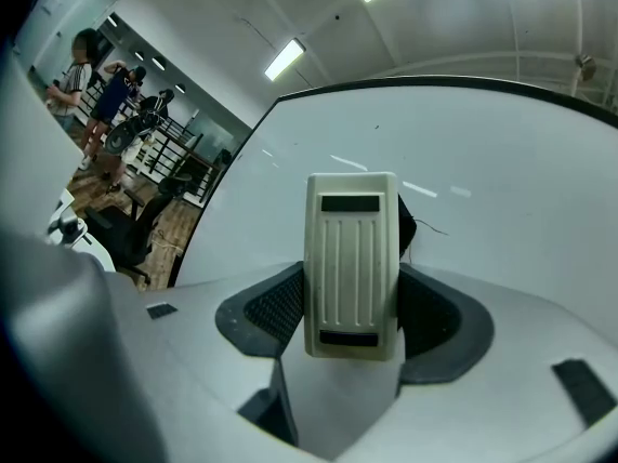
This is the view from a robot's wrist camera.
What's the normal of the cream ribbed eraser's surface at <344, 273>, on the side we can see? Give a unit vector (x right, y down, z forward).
[-0.31, 0.02, -0.95]
